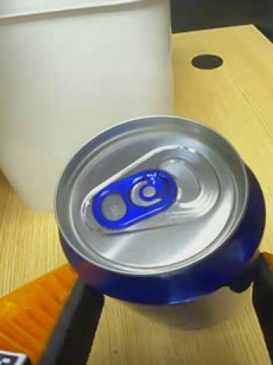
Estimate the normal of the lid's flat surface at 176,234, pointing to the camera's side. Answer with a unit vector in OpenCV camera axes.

x=-0.22, y=-0.23, z=-0.95

